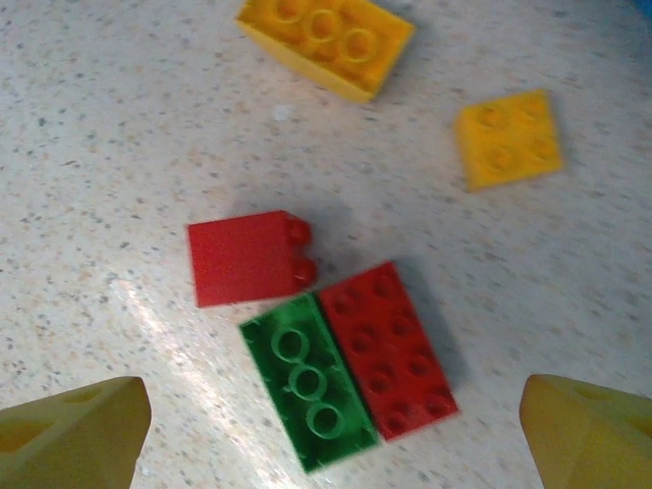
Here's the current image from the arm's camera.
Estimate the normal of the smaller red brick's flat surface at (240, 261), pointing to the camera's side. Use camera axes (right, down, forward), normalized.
x=-0.10, y=-0.03, z=-0.99
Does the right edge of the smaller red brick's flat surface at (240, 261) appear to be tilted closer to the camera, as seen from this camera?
Yes.
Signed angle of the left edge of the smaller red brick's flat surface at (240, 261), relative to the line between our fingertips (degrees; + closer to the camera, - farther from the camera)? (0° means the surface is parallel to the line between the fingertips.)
-5
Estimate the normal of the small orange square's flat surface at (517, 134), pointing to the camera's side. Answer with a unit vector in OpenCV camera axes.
x=-0.11, y=-0.02, z=-0.99
